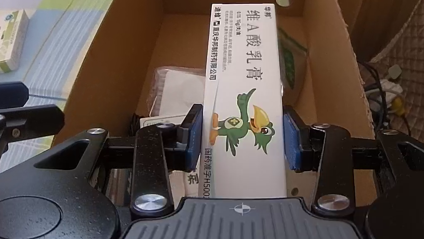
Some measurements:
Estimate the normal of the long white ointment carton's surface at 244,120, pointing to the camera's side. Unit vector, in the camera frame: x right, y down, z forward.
[-0.10, -0.42, -0.90]
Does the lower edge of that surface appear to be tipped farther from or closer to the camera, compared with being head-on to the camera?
Closer.
